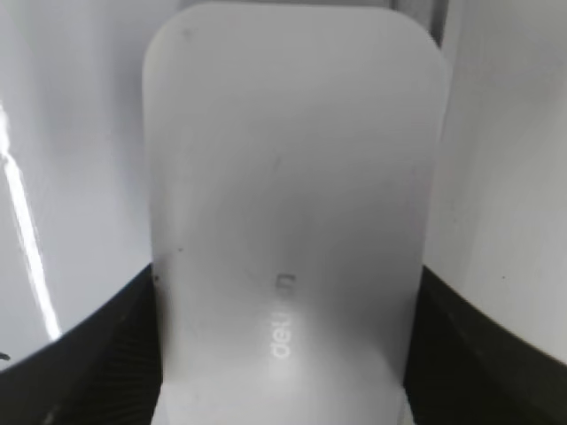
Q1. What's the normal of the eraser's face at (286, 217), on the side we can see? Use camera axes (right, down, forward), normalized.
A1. [-0.05, 0.34, -0.94]

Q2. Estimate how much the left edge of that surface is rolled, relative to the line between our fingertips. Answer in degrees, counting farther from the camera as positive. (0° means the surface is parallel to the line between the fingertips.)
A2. 4

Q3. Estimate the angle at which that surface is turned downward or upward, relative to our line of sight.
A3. downward by 21 degrees

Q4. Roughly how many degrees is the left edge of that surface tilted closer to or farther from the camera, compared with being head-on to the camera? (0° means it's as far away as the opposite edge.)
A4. farther from the camera by 2 degrees

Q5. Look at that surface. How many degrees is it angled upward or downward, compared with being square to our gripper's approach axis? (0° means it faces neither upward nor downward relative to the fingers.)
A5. upward by 6 degrees

